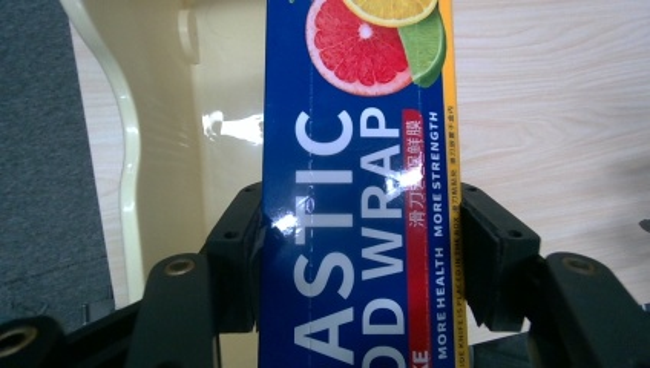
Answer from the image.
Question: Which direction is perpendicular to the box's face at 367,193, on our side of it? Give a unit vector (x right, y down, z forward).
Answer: [0.02, -0.14, -0.99]

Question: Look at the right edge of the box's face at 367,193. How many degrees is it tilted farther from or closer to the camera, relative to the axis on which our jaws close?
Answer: farther by 1 degree

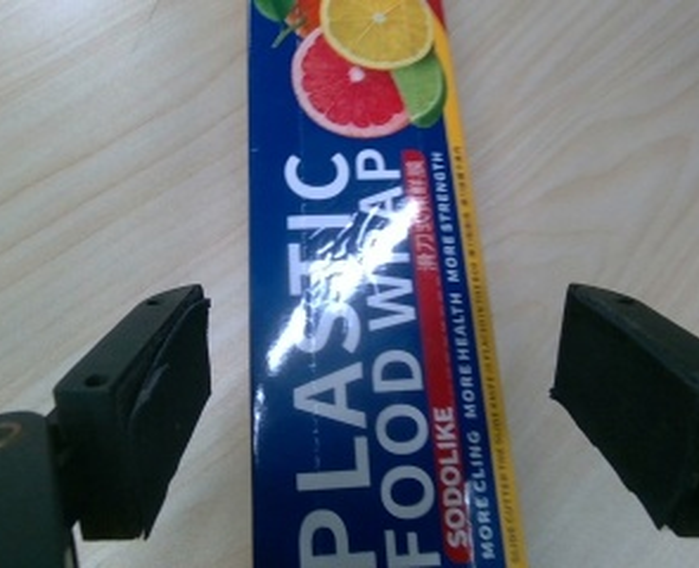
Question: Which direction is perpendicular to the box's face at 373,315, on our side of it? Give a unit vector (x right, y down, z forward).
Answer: [0.11, -0.32, -0.94]

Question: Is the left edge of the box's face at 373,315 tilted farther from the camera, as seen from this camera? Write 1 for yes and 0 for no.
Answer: 0

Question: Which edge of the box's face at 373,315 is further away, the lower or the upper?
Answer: upper

